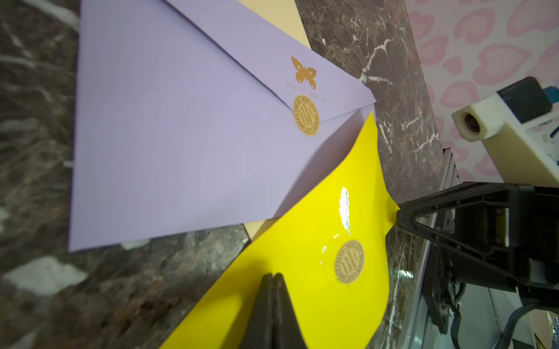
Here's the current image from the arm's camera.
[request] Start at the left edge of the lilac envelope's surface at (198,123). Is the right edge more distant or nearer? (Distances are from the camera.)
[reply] more distant
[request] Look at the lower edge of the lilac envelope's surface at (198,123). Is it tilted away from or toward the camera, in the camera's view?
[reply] toward
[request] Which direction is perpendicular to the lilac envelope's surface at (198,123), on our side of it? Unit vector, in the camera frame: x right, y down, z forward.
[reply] [0.63, -0.12, -0.77]
